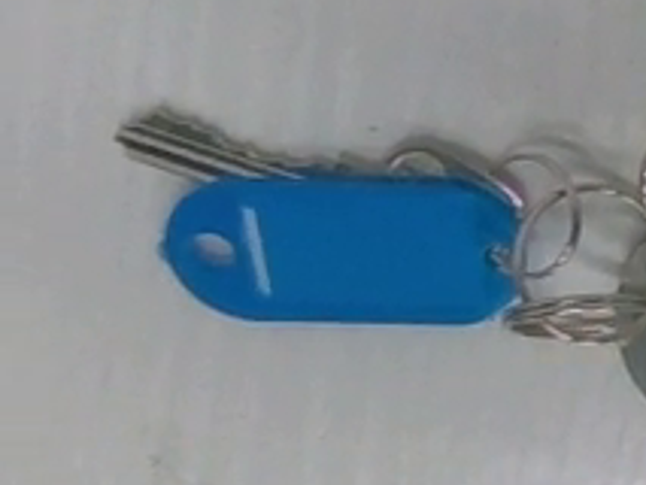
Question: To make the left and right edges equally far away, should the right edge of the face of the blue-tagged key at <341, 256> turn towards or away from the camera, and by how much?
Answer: turn it 22 degrees away from the camera

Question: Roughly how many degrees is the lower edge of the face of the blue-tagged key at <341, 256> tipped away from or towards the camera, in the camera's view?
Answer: 22 degrees away

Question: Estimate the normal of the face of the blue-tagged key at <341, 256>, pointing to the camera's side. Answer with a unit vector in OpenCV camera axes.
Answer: x=-0.36, y=0.34, z=-0.87

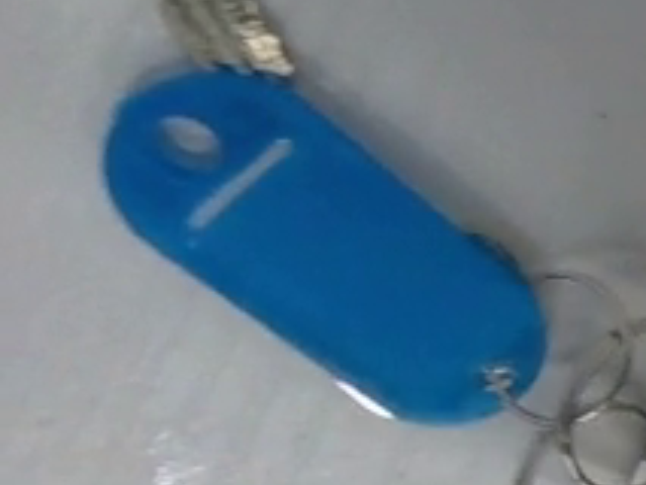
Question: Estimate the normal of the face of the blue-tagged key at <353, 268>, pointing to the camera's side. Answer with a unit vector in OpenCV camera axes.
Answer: x=-0.10, y=0.37, z=-0.92

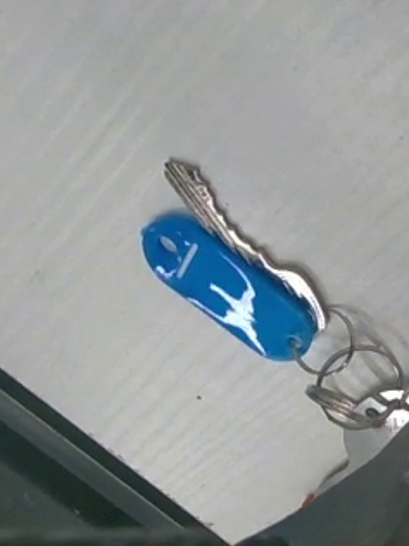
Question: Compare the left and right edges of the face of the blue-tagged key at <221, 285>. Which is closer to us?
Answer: right

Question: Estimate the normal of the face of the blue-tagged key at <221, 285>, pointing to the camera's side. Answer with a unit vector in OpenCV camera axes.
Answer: x=-0.50, y=0.42, z=-0.76

